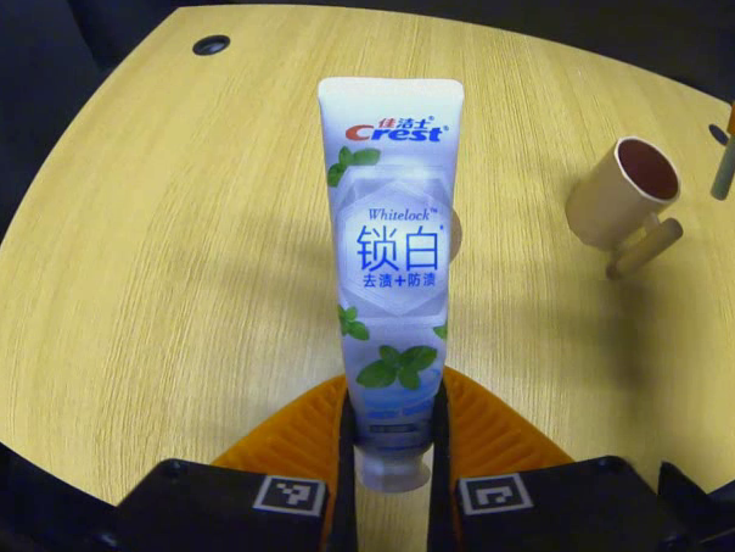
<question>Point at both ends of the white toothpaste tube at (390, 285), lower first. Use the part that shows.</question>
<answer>(400, 491) and (384, 76)</answer>
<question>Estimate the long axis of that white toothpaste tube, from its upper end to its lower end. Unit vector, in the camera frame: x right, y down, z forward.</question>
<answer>x=0.04, y=0.94, z=0.34</answer>
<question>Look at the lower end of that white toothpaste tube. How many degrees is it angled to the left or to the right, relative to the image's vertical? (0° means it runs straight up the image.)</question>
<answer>to the right by 2°</answer>
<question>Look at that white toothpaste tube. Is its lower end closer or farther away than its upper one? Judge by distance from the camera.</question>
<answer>farther away</answer>
